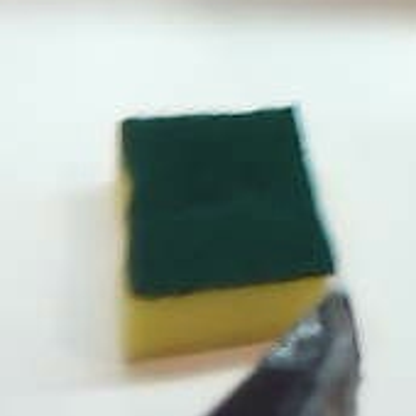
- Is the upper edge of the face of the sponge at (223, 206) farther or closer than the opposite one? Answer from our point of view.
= Farther
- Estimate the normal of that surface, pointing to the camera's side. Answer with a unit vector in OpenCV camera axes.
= (0.03, -0.77, -0.64)
